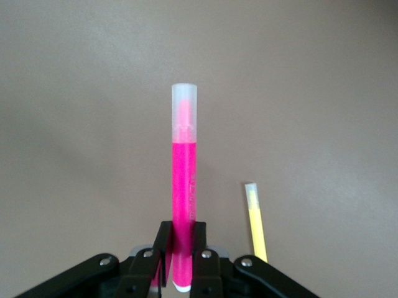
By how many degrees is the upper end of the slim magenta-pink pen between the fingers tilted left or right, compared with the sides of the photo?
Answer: right by 1°
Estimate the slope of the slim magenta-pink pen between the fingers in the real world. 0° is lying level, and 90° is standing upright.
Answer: 2°
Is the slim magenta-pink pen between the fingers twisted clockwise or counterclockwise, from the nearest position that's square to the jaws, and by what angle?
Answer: clockwise by 2°
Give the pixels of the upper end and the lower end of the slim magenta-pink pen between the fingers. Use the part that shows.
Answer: <185, 83> and <182, 292>
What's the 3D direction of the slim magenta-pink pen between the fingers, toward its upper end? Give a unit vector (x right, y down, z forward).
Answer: (0.02, -1.00, -0.06)
